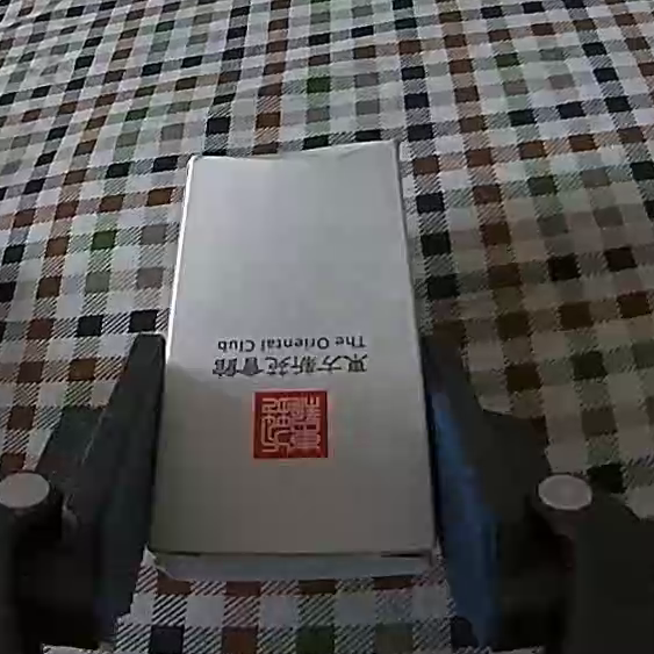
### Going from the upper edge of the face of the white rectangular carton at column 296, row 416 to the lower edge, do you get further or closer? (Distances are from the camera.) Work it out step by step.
Normal (right, down, forward): [-0.05, -0.33, -0.94]
Result: closer

